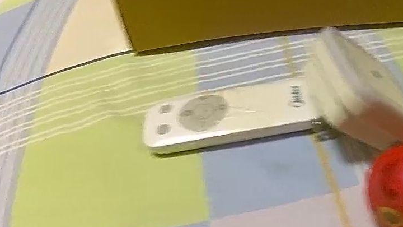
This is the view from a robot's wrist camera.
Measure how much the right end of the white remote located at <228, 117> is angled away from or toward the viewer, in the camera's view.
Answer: Toward the viewer by 6 deg
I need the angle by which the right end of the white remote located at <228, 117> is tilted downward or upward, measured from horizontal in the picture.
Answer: Upward by 10 deg
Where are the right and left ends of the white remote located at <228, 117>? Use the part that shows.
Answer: <316, 102> and <142, 134>
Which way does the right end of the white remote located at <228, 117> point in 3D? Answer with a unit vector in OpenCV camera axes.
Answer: [0.97, -0.17, -0.17]
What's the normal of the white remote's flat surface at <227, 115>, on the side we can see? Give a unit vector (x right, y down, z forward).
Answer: [-0.24, -0.67, -0.70]
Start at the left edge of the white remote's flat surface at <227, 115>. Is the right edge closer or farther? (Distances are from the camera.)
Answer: Closer
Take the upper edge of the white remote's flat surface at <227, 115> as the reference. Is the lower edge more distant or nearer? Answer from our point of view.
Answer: Nearer
